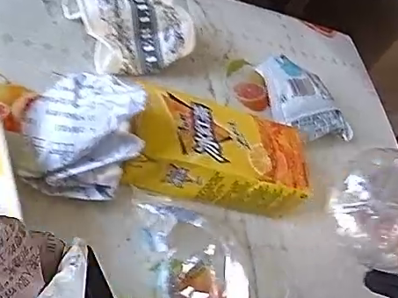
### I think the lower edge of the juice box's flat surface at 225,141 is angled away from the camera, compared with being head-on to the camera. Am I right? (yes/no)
No.

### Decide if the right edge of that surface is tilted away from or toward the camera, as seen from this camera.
Away.

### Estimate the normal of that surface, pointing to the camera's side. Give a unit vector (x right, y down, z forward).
(0.50, -0.53, -0.69)

